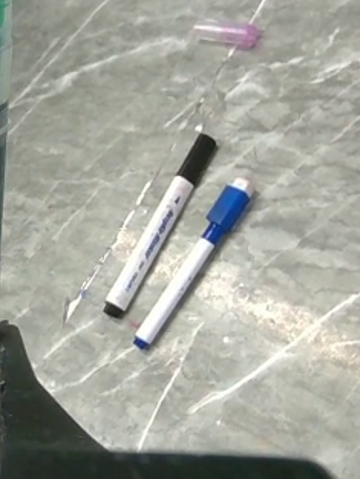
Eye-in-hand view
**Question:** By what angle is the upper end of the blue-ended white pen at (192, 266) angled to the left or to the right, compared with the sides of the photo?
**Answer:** Right by 33 deg.

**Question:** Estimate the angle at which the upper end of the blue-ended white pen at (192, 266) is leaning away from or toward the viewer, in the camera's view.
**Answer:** Away by 5 deg.

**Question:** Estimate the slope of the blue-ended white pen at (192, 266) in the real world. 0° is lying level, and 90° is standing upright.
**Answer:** 3 deg.

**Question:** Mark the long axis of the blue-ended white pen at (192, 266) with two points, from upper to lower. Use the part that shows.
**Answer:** (248, 180) and (138, 347)

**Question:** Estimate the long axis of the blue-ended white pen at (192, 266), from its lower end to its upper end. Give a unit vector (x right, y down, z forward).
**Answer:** [0.53, -0.84, 0.12]

